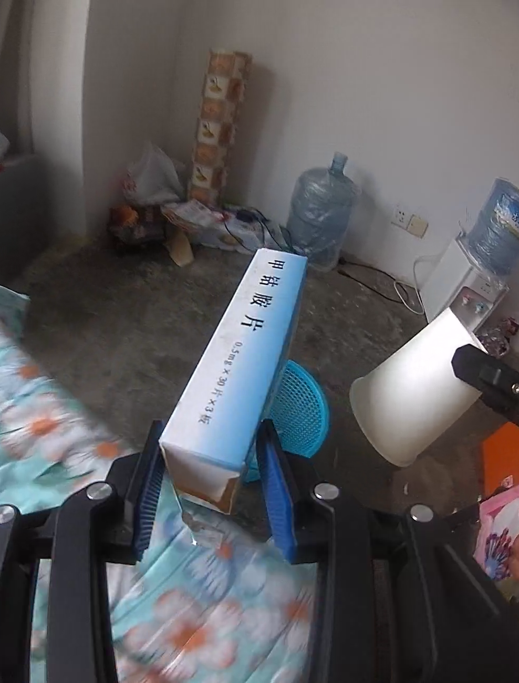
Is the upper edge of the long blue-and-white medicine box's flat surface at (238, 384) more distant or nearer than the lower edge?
More distant
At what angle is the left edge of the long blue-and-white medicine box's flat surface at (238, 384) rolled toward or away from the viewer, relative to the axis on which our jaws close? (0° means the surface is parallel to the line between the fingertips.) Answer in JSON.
{"direction": "away", "degrees": 7}
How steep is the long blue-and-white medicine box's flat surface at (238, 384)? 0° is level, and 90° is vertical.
16 deg
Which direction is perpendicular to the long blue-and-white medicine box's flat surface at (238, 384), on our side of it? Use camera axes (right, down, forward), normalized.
x=0.01, y=-0.69, z=-0.73
